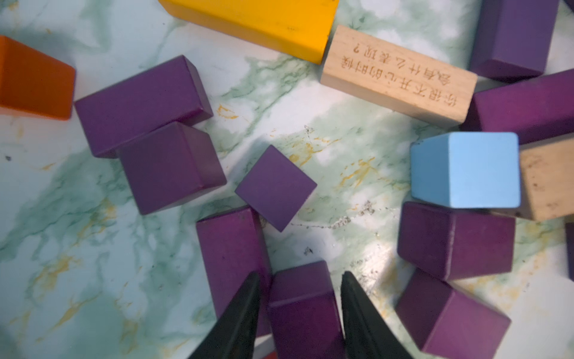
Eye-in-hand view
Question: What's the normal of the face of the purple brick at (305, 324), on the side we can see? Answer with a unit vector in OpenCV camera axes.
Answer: [-0.03, -0.05, -1.00]

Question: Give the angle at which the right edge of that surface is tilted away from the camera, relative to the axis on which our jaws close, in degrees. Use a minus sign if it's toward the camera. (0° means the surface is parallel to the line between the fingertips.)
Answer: 1

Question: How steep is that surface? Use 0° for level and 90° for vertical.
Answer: 5°

